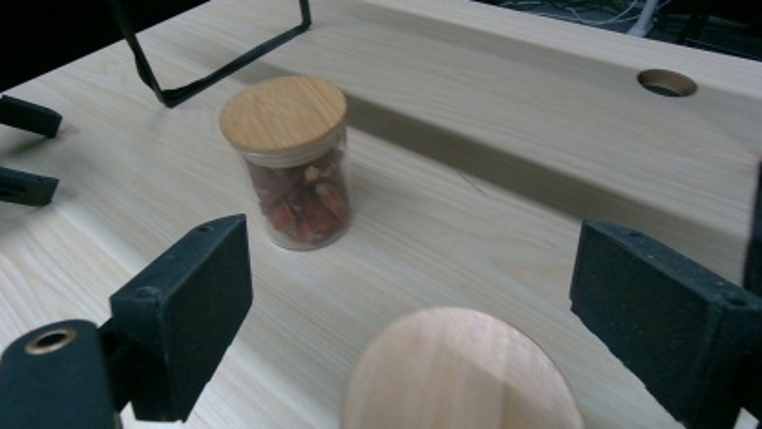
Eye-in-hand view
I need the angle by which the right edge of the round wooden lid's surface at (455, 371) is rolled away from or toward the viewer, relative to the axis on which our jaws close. toward the viewer by 3°
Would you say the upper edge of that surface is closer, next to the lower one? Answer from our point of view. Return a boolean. false
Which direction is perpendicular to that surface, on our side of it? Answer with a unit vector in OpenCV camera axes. [-0.03, -0.64, -0.77]
